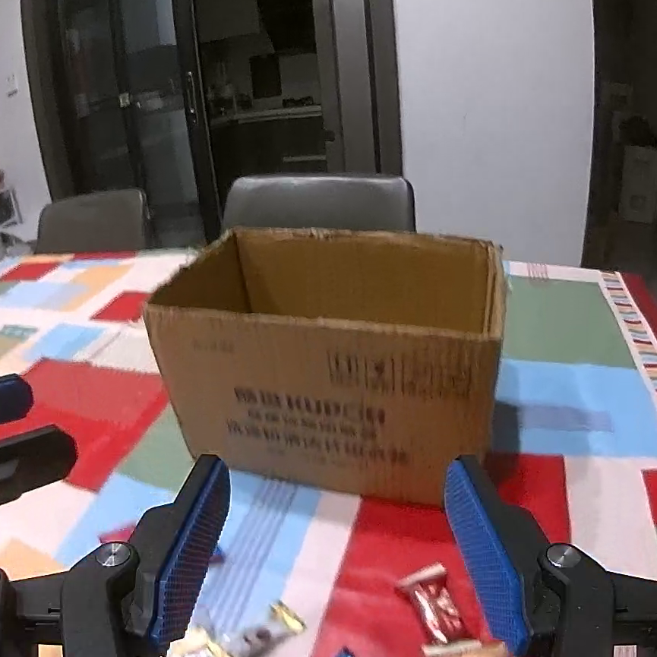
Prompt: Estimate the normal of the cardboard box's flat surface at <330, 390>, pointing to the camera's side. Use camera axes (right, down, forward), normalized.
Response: (-0.31, 0.53, -0.79)

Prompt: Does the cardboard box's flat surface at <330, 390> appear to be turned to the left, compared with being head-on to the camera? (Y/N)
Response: Y

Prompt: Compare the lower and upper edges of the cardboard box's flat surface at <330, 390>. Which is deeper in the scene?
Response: Lower

